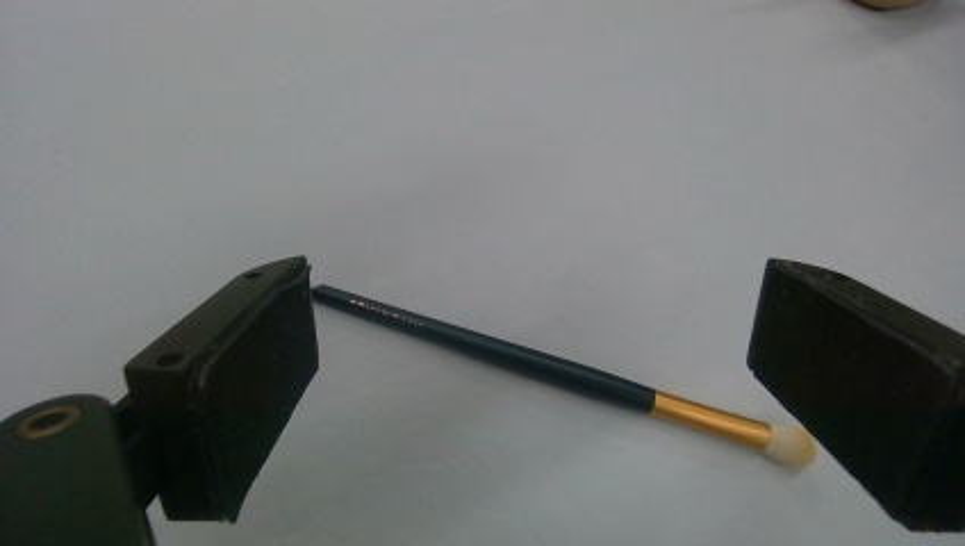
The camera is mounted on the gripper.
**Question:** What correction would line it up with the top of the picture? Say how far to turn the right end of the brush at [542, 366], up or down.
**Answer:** turn it 18 degrees up

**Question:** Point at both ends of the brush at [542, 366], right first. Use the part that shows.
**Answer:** [814, 454] and [312, 291]

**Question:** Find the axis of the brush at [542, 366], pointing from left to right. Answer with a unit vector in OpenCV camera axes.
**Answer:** (0.95, 0.30, -0.10)

